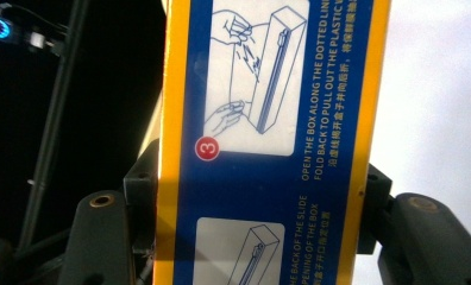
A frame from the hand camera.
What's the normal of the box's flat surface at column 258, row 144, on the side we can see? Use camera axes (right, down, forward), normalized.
(0.02, 0.11, -0.99)

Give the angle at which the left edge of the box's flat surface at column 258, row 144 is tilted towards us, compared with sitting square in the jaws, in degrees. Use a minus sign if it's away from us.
-3

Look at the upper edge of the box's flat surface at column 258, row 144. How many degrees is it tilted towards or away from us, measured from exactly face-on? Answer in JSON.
{"direction": "towards", "degrees": 7}

